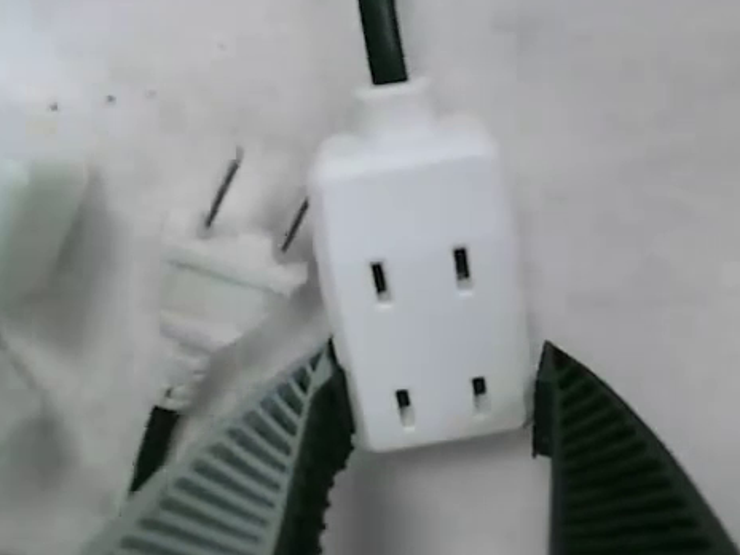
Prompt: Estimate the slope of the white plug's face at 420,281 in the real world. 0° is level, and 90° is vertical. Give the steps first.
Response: Normal (right, down, forward): [0.00, 0.37, -0.93]
Up: [-0.11, 0.37, -0.92]
Result: 7 deg.

